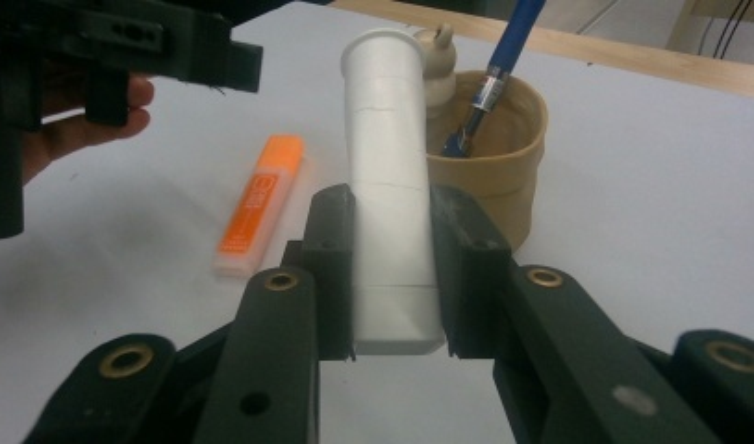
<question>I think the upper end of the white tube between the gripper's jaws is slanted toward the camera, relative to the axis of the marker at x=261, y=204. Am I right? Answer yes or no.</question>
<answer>yes</answer>
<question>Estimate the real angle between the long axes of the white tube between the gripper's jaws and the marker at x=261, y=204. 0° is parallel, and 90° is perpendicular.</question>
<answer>18°</answer>
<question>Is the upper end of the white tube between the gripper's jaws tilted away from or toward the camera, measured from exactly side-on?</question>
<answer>away</answer>
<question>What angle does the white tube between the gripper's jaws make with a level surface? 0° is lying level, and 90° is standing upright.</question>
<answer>19°</answer>
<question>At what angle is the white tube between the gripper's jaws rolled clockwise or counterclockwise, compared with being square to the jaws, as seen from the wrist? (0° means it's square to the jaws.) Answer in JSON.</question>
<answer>{"direction": "counterclockwise", "degrees": 1}</answer>
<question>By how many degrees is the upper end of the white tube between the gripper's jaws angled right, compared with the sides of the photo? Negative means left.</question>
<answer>-3</answer>
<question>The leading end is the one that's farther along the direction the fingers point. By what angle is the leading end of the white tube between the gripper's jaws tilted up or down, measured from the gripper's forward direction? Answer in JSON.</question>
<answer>{"direction": "up", "degrees": 46}</answer>
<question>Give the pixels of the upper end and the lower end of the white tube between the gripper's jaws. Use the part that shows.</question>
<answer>x=383, y=30 and x=398, y=353</answer>
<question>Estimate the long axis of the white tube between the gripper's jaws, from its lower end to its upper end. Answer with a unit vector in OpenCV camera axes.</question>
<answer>(-0.03, -0.90, 0.43)</answer>
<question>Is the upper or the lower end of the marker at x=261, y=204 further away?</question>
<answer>the upper end</answer>
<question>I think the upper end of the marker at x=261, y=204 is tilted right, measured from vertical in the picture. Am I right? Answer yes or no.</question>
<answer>yes</answer>
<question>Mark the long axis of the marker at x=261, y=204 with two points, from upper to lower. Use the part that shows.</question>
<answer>x=292, y=133 and x=230, y=276</answer>
